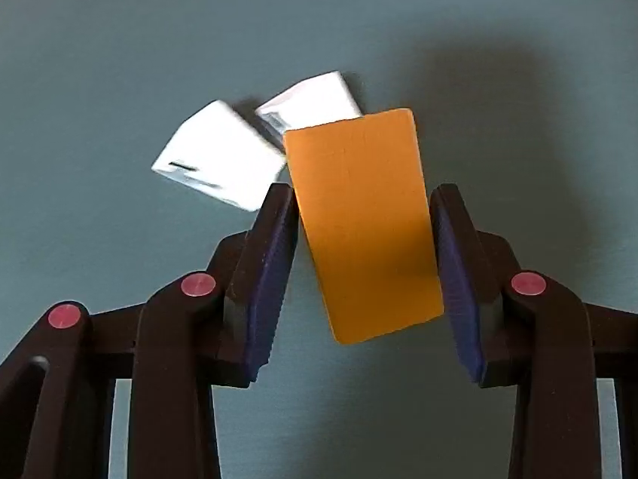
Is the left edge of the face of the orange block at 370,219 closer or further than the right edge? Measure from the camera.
Closer
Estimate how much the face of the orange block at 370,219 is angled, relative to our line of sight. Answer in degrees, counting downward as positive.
21
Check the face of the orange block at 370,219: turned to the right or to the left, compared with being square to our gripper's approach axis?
Right
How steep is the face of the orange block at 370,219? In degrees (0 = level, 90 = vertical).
48°
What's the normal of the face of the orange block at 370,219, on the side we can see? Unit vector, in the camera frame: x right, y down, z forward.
(0.09, 0.39, -0.92)
